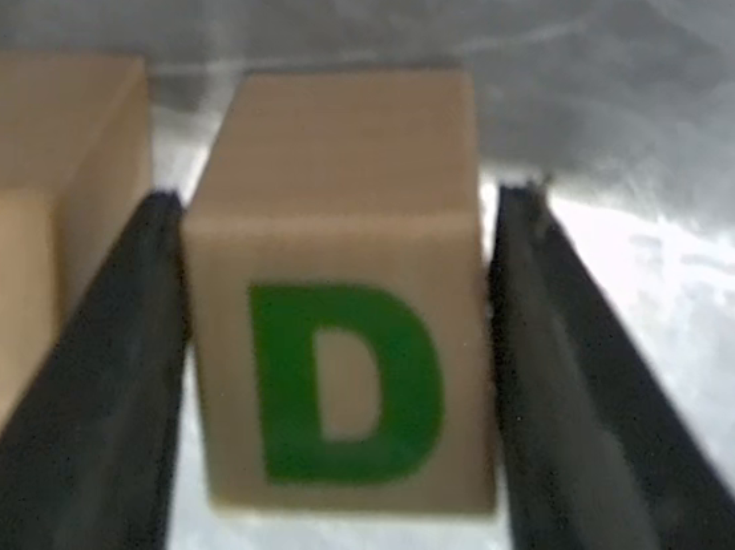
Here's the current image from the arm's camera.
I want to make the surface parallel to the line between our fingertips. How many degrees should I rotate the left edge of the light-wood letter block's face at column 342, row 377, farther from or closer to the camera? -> Turn it closer to the camera by 5°
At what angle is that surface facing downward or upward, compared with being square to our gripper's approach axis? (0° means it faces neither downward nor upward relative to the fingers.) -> Up by 21°
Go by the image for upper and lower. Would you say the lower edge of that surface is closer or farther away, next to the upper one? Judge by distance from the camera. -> Farther away
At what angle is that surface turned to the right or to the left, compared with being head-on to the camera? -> Left by 4°
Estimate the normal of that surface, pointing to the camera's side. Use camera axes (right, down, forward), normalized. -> [-0.03, 0.57, -0.82]
